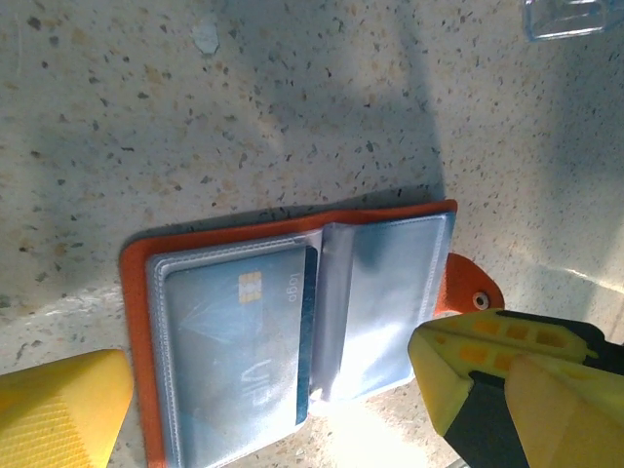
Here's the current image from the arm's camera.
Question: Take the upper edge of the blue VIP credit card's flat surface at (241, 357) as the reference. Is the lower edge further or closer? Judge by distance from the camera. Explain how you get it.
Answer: Normal (right, down, forward): [0.52, 0.34, -0.78]
Result: further

